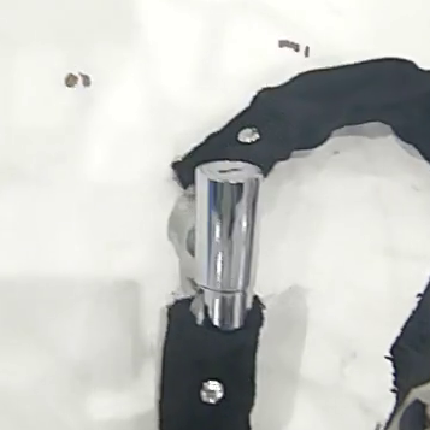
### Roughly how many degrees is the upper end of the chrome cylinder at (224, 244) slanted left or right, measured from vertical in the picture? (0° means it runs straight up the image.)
0 degrees

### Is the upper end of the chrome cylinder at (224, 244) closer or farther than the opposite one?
closer

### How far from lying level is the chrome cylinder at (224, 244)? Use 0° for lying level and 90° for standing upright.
23 degrees

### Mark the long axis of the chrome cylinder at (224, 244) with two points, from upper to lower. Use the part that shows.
(223, 160) and (224, 329)

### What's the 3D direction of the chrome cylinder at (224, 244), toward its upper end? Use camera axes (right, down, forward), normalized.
x=-0.01, y=-0.98, z=-0.21

